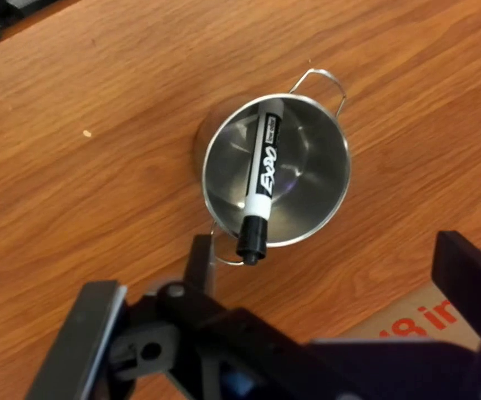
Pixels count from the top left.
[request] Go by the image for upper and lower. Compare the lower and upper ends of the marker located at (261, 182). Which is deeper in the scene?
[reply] The upper end
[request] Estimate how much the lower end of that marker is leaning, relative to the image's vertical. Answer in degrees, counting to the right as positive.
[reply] -8
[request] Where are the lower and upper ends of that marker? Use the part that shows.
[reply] (249, 264) and (273, 98)
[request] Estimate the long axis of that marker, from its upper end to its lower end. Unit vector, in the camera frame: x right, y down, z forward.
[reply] (-0.15, 0.94, -0.32)
